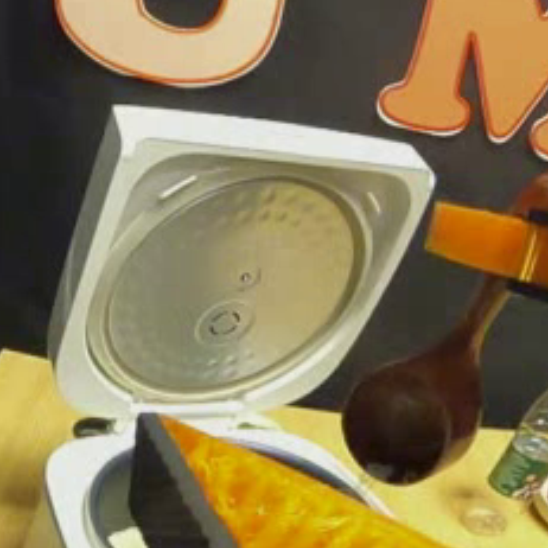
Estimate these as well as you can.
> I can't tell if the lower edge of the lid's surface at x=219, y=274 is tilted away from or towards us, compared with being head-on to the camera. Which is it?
away
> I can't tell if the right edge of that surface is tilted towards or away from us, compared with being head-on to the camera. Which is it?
away
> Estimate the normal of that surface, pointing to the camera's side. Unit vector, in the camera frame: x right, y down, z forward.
(0.42, 0.60, -0.68)
